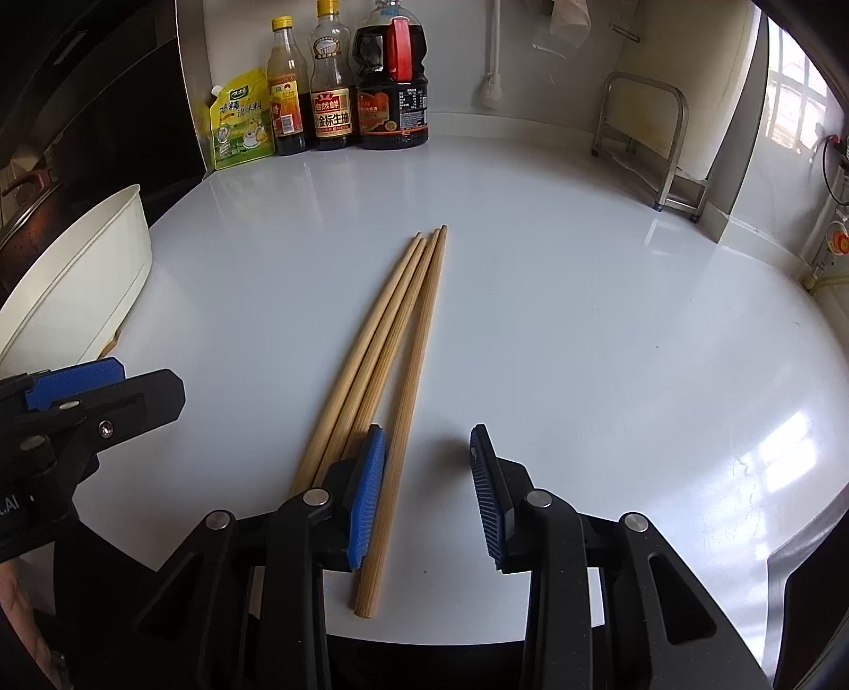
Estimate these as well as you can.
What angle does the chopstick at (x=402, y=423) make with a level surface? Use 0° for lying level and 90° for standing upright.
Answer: 1 degree
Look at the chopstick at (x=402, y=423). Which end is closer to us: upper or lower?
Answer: The lower end
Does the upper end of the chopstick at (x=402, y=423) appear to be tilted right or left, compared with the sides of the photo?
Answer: Right
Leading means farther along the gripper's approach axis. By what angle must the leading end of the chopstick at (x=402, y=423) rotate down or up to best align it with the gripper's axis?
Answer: Turn it 39 degrees down
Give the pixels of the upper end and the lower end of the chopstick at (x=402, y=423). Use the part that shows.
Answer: (x=444, y=226) and (x=364, y=617)
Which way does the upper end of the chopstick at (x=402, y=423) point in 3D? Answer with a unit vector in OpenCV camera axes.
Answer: [0.15, -0.76, 0.63]
